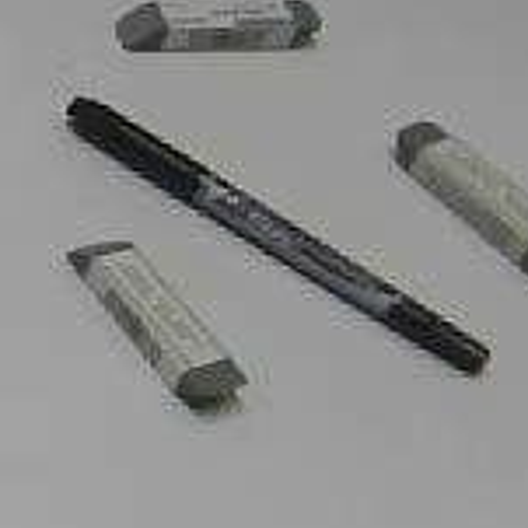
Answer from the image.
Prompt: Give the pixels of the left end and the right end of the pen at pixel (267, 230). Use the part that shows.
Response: (67, 107) and (485, 364)

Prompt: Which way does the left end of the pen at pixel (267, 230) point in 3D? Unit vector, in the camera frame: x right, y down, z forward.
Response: [-0.81, -0.56, 0.19]

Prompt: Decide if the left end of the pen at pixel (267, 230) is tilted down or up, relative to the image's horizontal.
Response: up

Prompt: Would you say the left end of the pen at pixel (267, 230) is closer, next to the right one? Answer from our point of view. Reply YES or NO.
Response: NO

